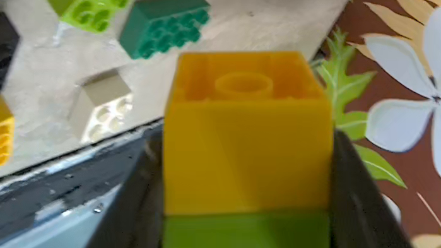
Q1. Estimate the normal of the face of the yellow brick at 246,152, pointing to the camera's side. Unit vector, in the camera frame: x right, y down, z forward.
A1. [0.02, 0.39, -0.92]

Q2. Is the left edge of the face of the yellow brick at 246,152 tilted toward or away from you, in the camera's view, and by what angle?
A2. 5° toward me.

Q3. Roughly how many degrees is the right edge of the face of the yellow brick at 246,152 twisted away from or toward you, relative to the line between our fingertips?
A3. 5° away from me.

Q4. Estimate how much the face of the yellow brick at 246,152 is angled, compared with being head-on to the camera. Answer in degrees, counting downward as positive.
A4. 26

